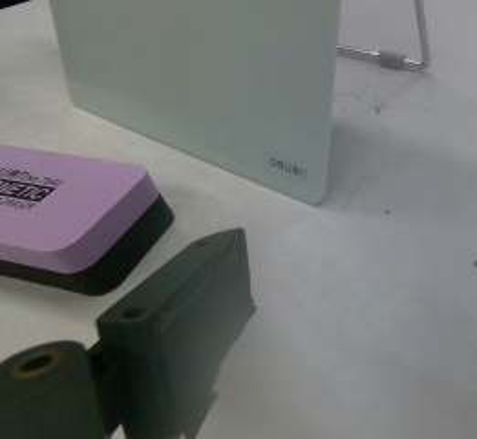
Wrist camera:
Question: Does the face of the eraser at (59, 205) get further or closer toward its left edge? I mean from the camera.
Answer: further

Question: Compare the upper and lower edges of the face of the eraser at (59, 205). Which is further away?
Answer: the upper edge

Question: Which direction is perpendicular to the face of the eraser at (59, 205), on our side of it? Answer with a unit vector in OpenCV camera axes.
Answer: [-0.29, -0.70, -0.65]

